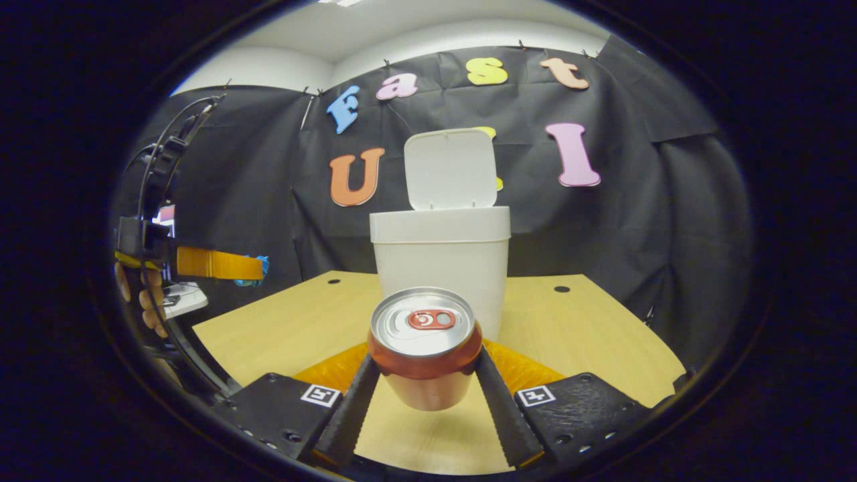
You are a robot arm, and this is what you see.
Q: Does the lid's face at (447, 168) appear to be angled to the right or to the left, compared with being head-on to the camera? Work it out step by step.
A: Normal (right, down, forward): (-0.26, 0.32, -0.91)
Result: left
